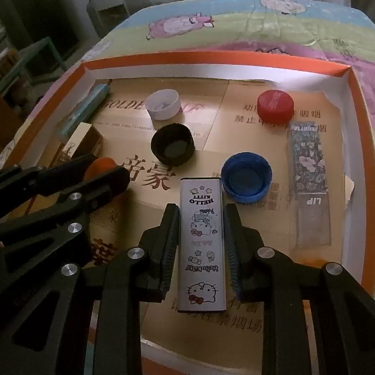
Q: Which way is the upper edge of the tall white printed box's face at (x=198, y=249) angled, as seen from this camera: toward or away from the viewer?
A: Away.
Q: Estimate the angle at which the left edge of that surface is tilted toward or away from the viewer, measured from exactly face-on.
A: 7° away.
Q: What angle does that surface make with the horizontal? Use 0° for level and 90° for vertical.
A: 4°.
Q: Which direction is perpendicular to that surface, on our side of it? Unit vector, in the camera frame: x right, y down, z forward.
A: x=-0.17, y=-0.42, z=-0.89
